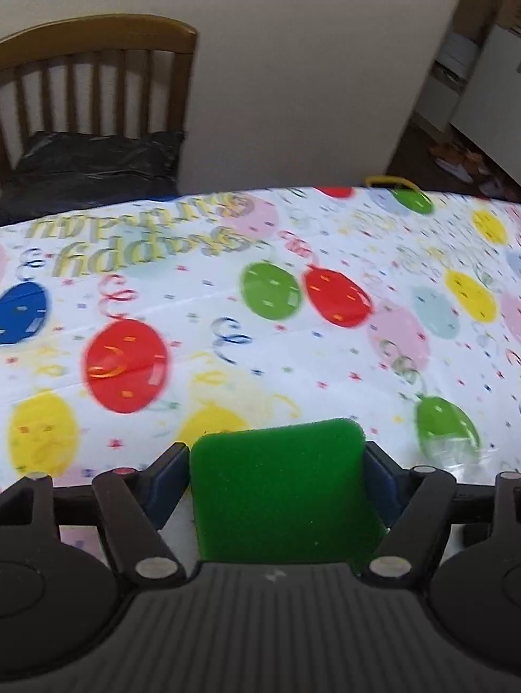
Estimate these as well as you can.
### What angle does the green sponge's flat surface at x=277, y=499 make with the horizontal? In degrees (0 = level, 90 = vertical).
13 deg.

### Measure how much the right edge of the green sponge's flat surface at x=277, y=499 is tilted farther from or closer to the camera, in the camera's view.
Farther from the camera by 3 deg.

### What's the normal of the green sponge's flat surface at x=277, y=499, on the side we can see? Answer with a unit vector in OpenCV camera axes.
(0.02, -0.39, -0.92)

